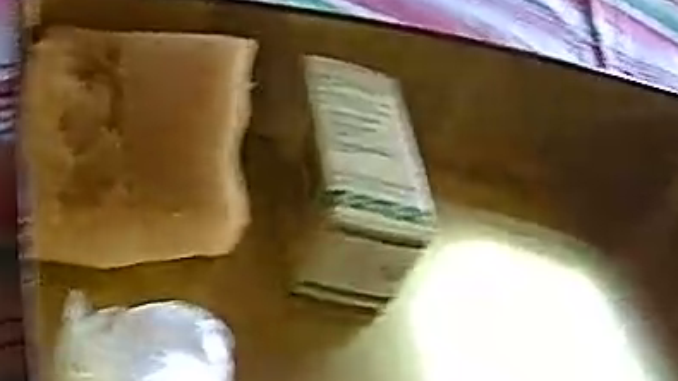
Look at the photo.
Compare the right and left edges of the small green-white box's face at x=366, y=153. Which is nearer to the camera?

Left.

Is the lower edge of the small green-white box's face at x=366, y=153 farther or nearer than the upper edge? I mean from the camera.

Nearer.

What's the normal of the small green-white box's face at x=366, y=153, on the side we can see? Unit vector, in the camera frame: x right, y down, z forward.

x=0.39, y=-0.70, z=-0.59

